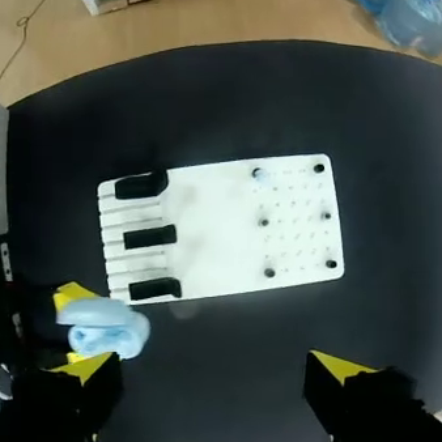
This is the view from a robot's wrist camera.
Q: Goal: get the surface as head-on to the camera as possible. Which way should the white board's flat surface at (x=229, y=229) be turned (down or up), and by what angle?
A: Turn it 2° down
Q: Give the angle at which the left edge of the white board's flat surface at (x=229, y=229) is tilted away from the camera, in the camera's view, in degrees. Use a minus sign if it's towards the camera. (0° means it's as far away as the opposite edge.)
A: -2
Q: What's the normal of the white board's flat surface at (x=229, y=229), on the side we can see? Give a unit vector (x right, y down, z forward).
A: [0.01, -0.07, -1.00]
